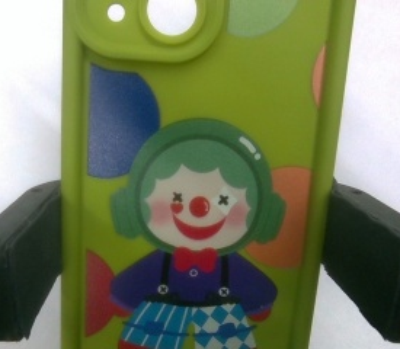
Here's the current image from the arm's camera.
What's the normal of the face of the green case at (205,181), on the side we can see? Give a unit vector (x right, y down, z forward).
(0.13, 0.16, -0.98)

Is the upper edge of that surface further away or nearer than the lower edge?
Nearer

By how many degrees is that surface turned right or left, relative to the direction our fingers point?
0°

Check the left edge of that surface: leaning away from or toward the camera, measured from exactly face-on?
Toward

